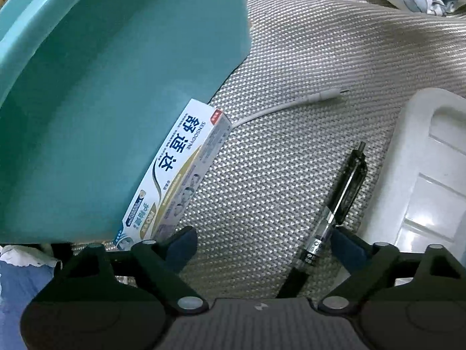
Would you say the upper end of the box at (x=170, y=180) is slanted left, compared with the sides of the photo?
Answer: Nope.
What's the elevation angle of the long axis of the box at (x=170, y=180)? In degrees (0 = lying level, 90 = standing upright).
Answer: 2°.
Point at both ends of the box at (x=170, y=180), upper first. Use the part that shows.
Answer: (x=217, y=108) and (x=130, y=255)
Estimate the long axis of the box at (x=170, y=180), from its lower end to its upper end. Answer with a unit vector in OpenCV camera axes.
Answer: x=0.53, y=-0.85, z=0.04
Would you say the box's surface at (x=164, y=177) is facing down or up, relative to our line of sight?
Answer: Up.
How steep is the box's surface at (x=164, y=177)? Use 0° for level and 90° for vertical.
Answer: 3°.
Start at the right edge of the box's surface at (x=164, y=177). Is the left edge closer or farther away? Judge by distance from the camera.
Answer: Farther away.
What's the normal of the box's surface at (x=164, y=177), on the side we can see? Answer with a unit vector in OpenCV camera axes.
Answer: x=-0.28, y=-0.21, z=-0.94
